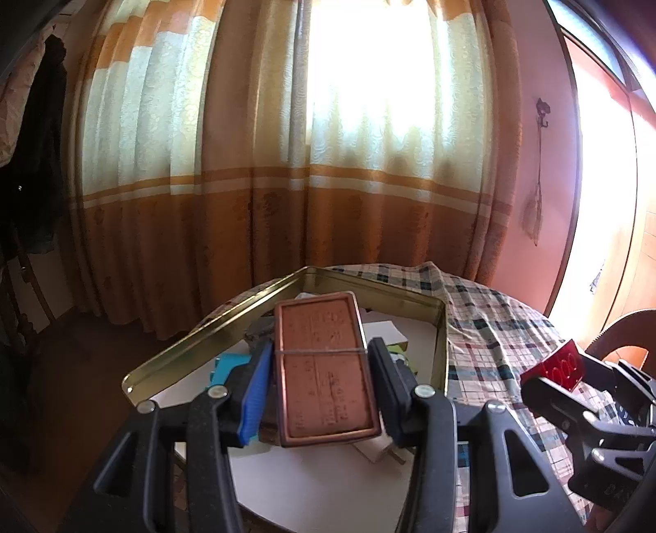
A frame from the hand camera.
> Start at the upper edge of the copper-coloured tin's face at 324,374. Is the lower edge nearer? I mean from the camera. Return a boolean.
true
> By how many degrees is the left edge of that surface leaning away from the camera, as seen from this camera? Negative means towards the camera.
3
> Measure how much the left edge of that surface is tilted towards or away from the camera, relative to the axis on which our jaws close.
away from the camera by 5°
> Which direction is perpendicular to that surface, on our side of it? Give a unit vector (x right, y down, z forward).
(-0.05, -0.70, -0.71)
